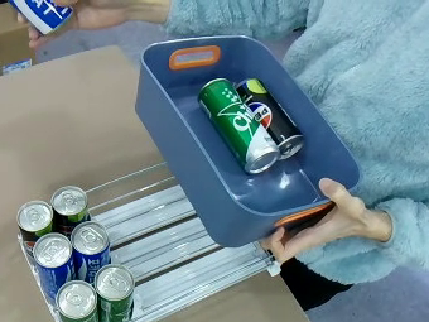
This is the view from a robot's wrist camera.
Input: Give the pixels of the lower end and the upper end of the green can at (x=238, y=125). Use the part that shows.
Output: (x=267, y=169) and (x=208, y=82)
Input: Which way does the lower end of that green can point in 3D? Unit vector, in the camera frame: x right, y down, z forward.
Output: [0.48, 0.77, -0.42]
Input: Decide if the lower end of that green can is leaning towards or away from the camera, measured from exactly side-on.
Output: Towards the camera.
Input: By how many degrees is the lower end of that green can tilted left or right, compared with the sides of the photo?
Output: 34° right.
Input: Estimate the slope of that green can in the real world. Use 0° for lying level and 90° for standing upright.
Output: 5°.
